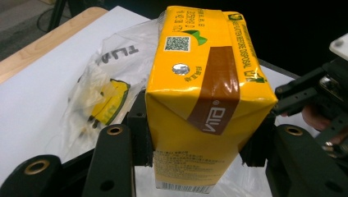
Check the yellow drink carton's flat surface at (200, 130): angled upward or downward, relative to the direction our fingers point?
downward
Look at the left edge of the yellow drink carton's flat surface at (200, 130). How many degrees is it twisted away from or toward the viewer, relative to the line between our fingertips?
away from the viewer by 4°
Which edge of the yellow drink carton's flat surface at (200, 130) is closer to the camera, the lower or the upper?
the upper edge
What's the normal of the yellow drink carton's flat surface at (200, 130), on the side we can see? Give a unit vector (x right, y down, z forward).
x=-0.08, y=0.72, z=-0.69
